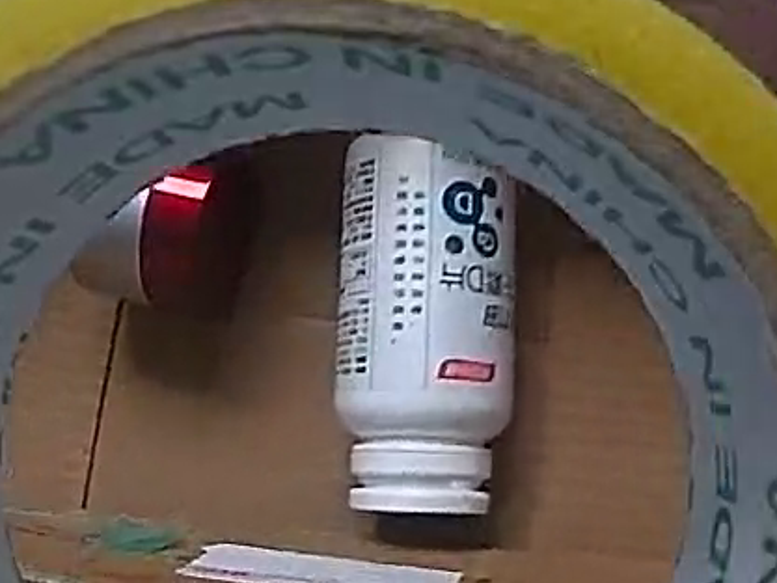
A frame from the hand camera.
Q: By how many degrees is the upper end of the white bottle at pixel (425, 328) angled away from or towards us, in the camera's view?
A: Away by 5 degrees.
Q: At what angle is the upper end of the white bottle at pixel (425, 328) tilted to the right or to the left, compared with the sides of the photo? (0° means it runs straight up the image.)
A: Right by 2 degrees.
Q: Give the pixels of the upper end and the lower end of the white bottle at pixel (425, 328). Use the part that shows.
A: (430, 135) and (417, 521)
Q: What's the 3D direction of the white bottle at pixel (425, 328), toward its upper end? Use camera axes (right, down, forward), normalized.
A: [0.04, -0.99, 0.12]
